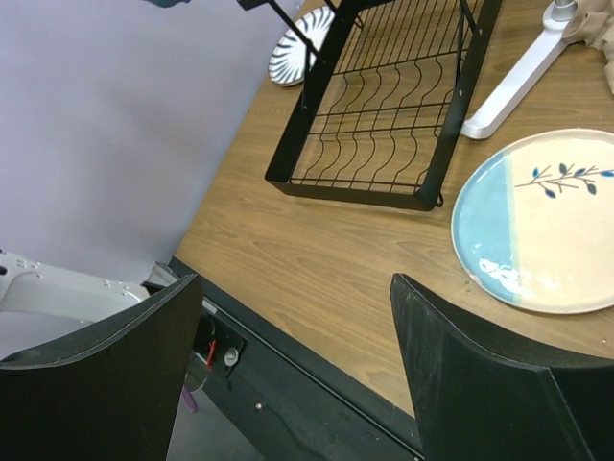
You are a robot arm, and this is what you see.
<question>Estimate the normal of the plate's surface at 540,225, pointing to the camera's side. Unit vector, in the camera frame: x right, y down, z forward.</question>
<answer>x=-0.60, y=-0.37, z=-0.71</answer>
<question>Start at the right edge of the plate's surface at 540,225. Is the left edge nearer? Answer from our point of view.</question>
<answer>No.</answer>
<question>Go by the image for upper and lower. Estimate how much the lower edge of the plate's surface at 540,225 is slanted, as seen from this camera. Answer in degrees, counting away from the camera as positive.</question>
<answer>-22</answer>
